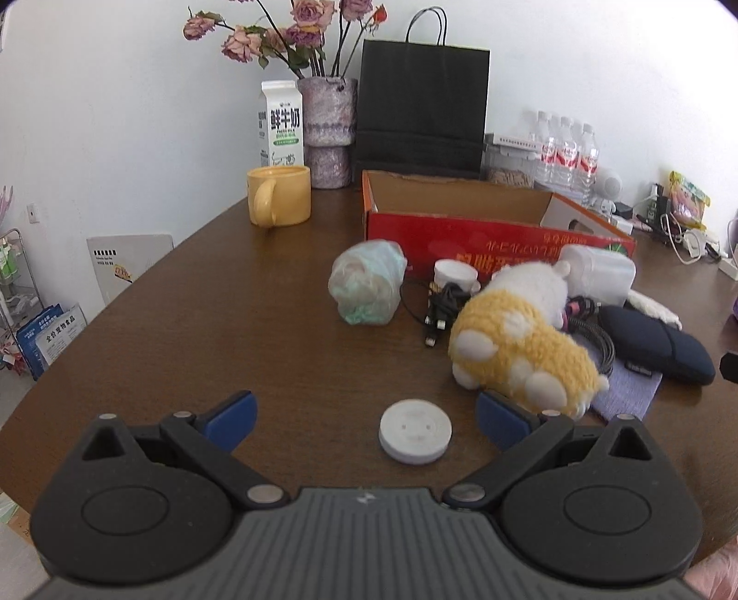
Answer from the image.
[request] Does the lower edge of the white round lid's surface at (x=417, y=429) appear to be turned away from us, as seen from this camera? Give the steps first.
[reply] Normal (right, down, forward): [0.04, -0.83, -0.55]
Result: no
